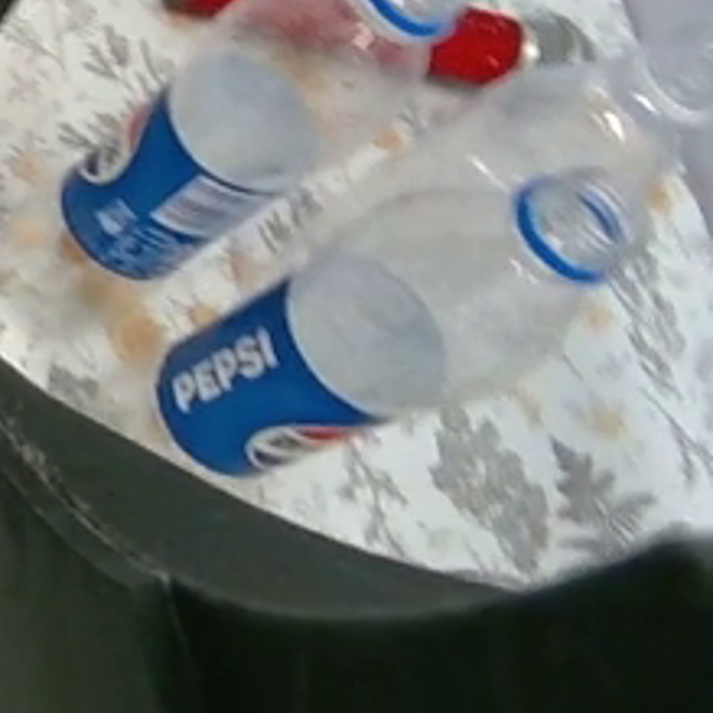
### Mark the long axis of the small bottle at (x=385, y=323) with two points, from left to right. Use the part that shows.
(x=171, y=433) and (x=627, y=198)

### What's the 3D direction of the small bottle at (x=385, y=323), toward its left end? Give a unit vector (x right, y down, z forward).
(-0.71, 0.41, 0.57)

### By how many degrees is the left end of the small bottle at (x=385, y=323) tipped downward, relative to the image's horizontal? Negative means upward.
27

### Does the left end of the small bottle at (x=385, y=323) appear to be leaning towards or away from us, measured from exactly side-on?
Away.

